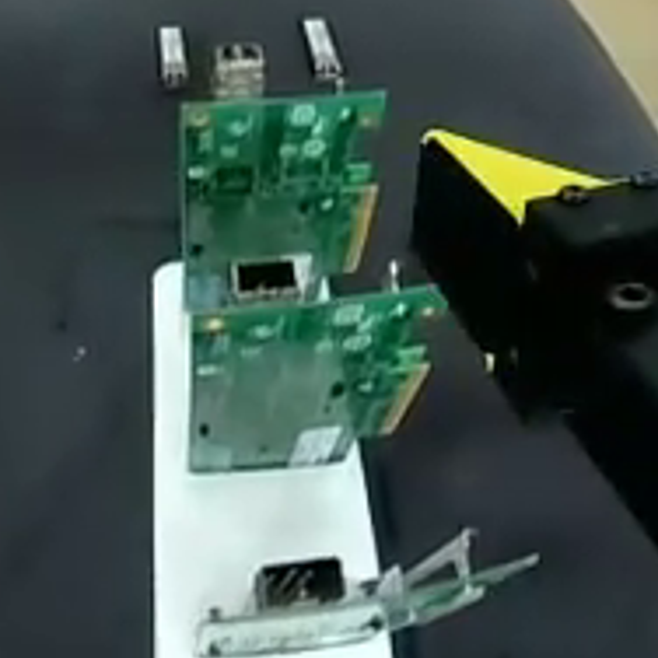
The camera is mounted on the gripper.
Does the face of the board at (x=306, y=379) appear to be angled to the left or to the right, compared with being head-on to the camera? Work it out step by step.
Normal (right, down, forward): [0.16, 0.85, -0.50]
Result: right
